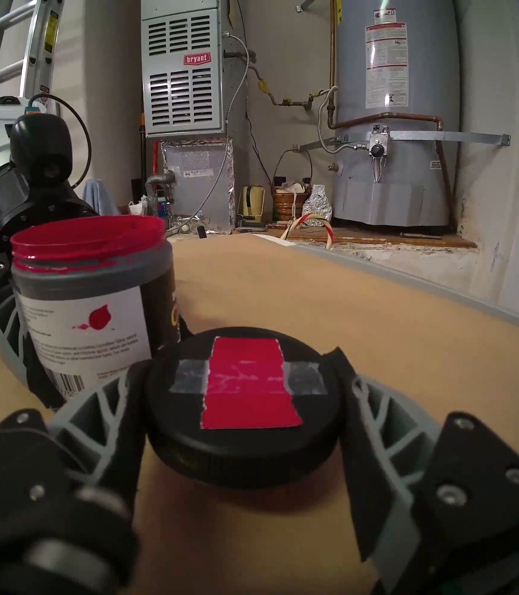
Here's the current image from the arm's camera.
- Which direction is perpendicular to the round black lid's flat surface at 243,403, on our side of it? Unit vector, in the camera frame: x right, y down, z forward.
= [0.06, -0.89, -0.45]
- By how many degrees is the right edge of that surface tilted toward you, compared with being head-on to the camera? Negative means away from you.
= -3
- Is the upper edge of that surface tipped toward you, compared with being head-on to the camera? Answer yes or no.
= no
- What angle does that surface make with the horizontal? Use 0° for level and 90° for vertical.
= 4°
